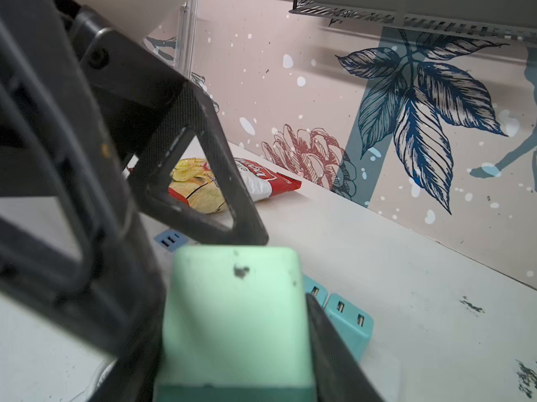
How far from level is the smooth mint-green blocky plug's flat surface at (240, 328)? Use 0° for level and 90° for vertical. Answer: 38 deg.
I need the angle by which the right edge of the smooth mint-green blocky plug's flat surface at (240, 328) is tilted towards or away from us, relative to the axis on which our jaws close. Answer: Towards by 2 deg.
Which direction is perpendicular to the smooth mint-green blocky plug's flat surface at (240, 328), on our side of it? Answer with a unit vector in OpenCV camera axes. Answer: (0.07, -0.40, -0.91)
